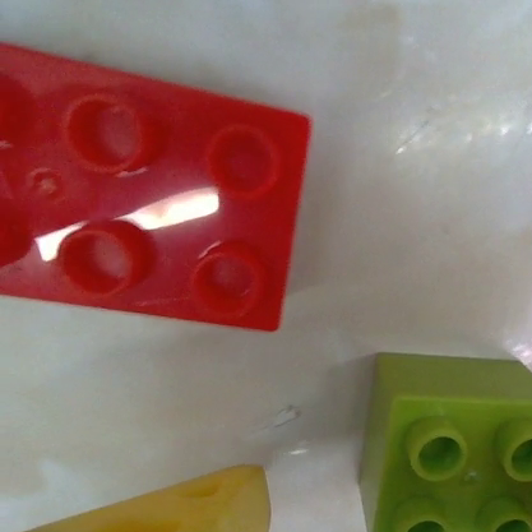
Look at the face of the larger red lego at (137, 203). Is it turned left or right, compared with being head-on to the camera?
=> Left
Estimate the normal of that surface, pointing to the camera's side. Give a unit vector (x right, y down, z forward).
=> (-0.10, 0.18, -0.98)
